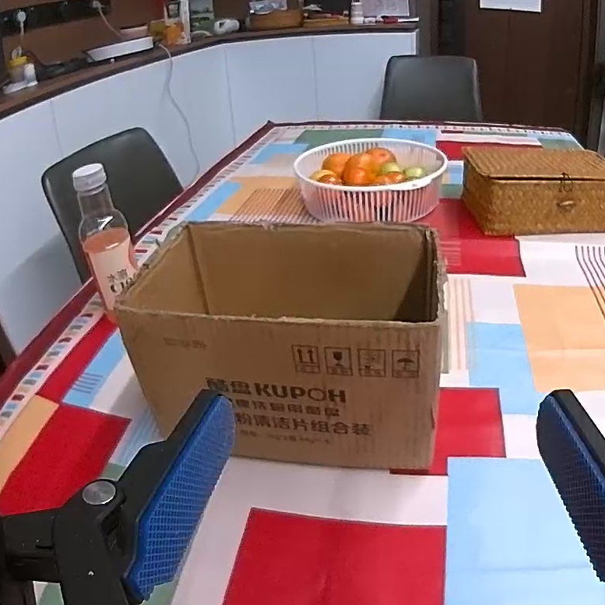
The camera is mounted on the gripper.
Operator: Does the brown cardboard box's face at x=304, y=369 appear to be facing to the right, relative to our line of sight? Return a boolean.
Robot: False
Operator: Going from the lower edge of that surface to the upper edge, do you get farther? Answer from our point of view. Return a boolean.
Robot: False
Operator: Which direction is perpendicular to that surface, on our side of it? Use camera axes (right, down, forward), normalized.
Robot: (-0.22, 0.57, -0.79)
